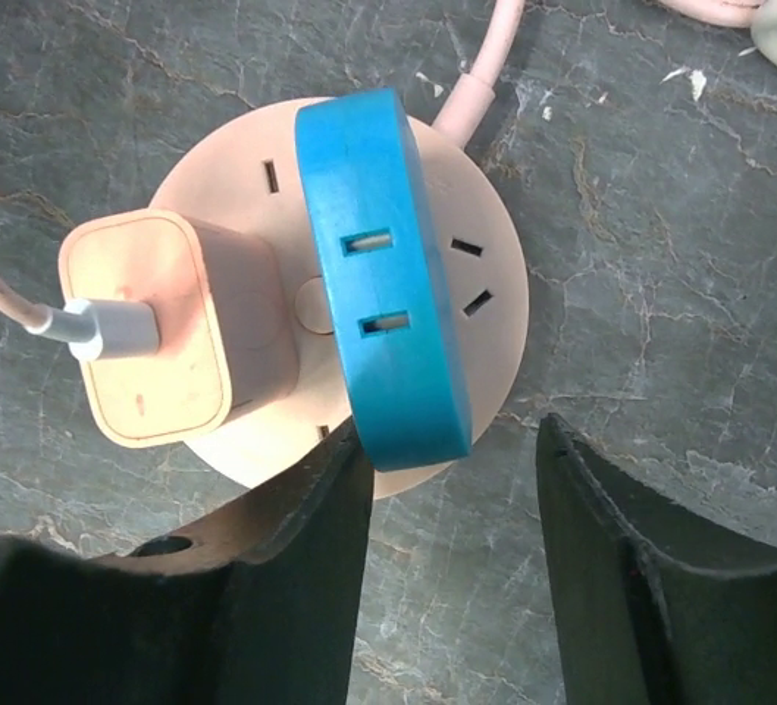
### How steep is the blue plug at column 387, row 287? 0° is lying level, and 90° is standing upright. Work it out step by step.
Ends: upper column 344, row 96; lower column 427, row 465
Axis, lower to upper (right, down, forward): x=-0.22, y=-0.97, z=-0.04
Up: x=-0.15, y=0.07, z=-0.99
Result: 0 deg

